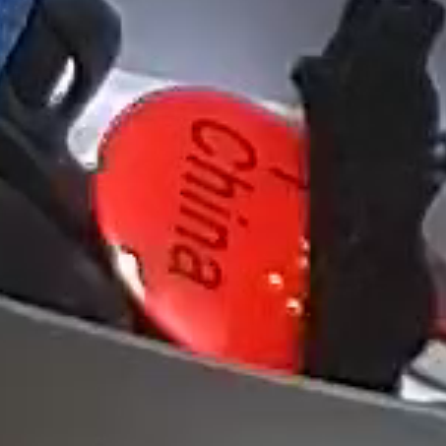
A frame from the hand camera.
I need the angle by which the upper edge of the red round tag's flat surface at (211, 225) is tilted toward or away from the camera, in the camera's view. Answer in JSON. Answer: {"direction": "away", "degrees": 30}
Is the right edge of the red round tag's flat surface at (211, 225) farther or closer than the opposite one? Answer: Farther.
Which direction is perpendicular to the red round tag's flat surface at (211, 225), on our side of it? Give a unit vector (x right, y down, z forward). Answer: (0.45, -0.46, -0.77)
